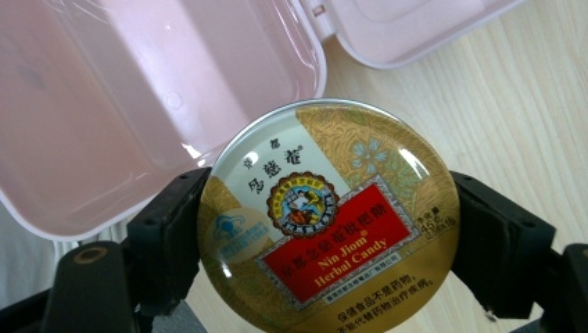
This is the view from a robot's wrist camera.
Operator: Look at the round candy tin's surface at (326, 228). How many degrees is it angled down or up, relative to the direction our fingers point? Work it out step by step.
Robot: Normal (right, down, forward): x=-0.02, y=0.21, z=-0.98
Fingers: x=-0.01, y=-0.31, z=0.95
Result: 6° up
